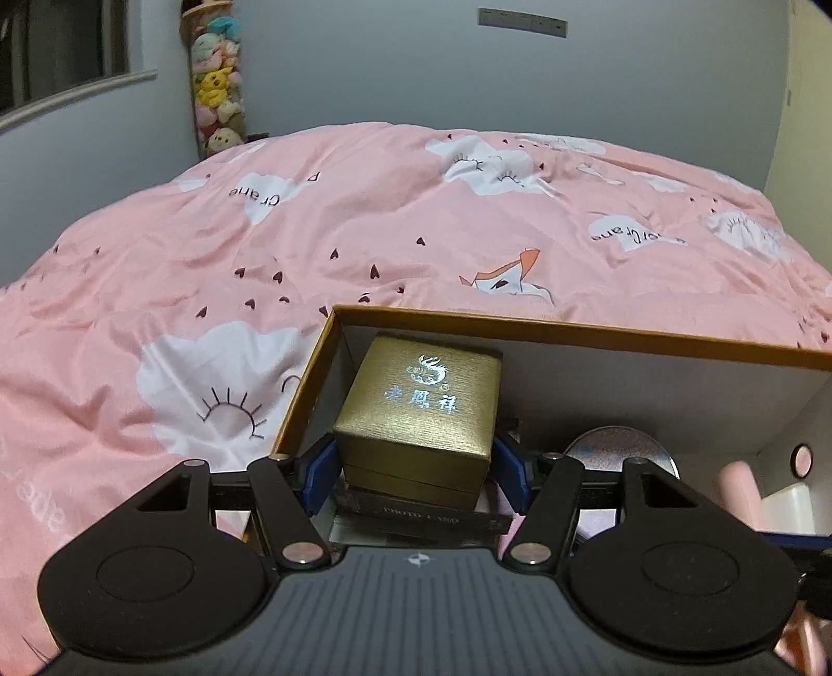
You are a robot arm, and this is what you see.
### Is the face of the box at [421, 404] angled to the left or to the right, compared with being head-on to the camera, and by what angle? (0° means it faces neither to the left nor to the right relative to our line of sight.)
2 degrees to the right

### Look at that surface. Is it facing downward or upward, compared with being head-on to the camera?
upward

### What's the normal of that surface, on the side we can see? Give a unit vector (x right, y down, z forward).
(0.02, -0.72, -0.69)

